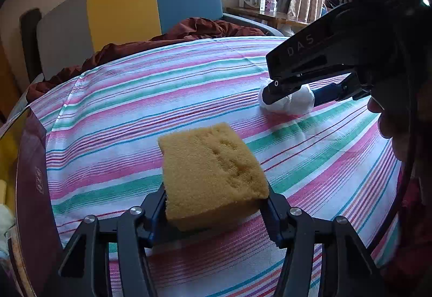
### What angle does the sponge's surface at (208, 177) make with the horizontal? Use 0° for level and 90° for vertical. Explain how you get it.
Normal (right, down, forward): x=0.11, y=-0.62, z=-0.78
Up: x=0.02, y=-0.61, z=-0.79
Result: 6 degrees

